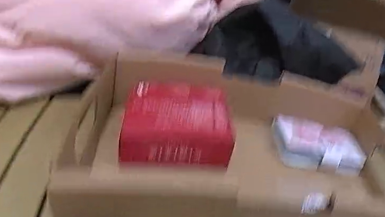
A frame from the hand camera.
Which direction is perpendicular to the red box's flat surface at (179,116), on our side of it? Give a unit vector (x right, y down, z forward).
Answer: [0.16, -0.85, -0.50]
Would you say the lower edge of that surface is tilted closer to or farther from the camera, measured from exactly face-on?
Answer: Closer to the camera
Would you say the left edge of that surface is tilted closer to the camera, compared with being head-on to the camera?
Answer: Yes
